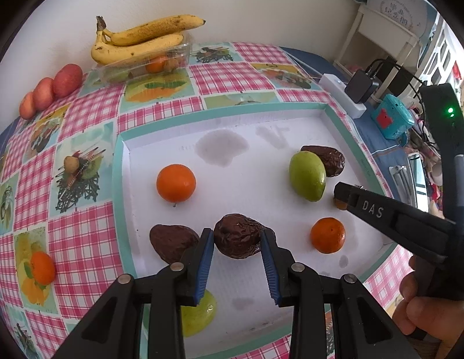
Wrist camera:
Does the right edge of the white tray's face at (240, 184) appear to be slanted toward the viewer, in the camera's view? no
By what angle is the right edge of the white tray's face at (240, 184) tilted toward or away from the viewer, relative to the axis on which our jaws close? away by 7 deg
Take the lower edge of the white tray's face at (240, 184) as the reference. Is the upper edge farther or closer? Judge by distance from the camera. farther
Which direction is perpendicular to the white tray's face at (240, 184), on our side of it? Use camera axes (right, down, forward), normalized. (0.12, -0.44, -0.89)
